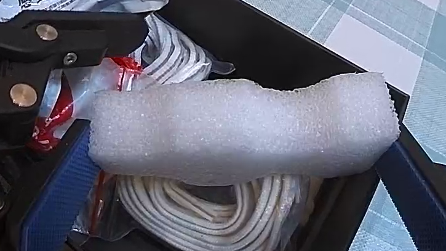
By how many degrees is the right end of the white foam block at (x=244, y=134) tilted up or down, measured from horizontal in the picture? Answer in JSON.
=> {"direction": "up", "degrees": 1}
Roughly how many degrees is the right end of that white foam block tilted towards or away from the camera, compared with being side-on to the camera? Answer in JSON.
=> {"direction": "towards", "degrees": 1}
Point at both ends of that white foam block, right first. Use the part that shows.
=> (x=398, y=124) and (x=89, y=130)
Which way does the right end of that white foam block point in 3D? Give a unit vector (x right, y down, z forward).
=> (1.00, -0.01, -0.07)
